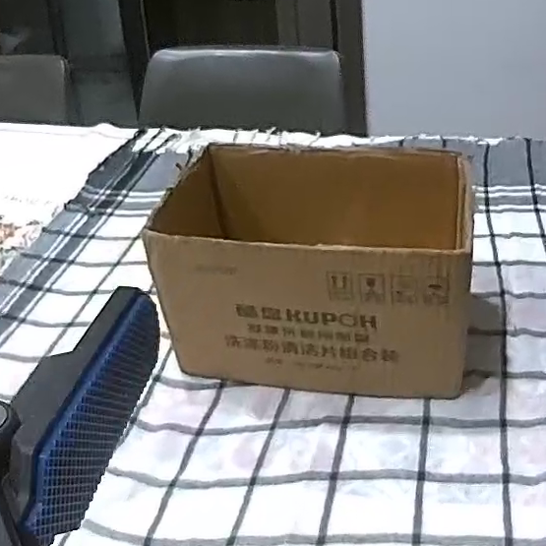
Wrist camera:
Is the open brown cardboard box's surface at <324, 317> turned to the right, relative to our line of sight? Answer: no
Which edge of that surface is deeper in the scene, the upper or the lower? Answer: lower
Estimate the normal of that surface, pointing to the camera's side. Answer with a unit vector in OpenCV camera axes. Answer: [-0.26, 0.63, -0.73]
